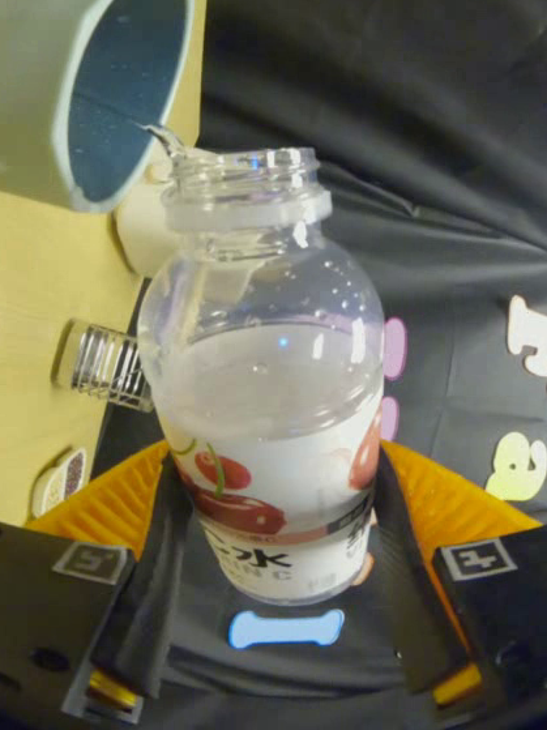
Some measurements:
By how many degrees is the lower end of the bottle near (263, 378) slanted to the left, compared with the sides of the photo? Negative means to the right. -7
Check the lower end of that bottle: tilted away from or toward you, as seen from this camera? away
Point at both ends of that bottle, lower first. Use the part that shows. (298, 604) and (238, 145)
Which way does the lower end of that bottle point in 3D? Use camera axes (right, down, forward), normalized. x=0.10, y=0.94, z=0.32
